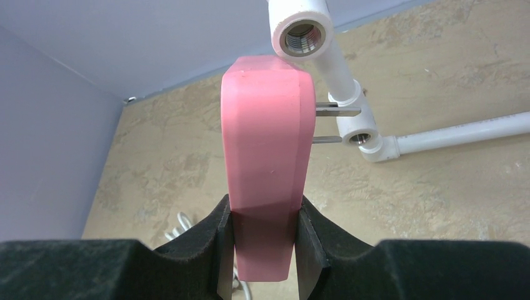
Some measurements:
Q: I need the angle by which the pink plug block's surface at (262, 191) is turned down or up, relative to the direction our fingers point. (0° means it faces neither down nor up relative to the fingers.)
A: 9 deg up
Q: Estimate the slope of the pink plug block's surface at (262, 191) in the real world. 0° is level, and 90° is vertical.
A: 67 deg
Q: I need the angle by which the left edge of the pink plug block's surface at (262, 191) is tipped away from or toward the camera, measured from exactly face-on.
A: 0 deg
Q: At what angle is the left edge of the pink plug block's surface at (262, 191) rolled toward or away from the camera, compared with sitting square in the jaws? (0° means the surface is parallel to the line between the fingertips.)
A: 1 deg toward
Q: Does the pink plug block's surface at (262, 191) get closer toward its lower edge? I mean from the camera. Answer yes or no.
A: no
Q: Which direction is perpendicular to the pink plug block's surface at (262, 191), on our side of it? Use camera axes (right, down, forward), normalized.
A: [0.01, 0.60, -0.80]
